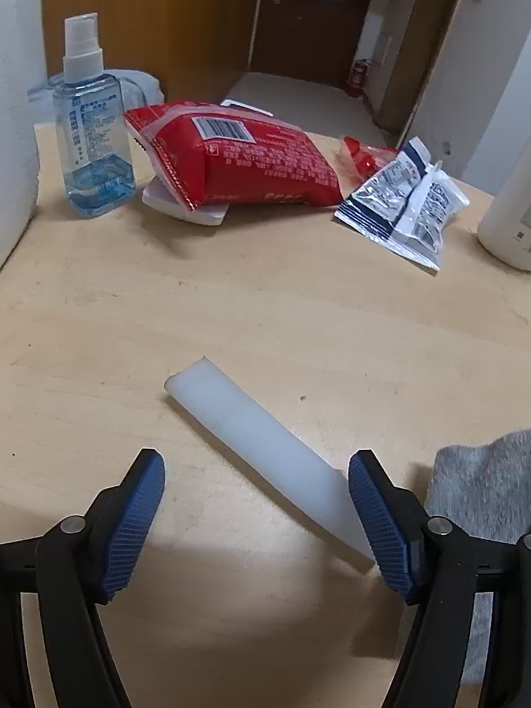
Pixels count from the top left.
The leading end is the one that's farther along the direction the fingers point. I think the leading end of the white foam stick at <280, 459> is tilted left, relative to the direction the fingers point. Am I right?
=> yes
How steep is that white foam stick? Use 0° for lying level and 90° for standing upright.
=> 4 degrees
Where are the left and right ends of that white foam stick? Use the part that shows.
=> <182, 364> and <381, 549>
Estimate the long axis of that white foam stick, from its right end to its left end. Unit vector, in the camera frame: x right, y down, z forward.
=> (-0.73, -0.65, 0.20)
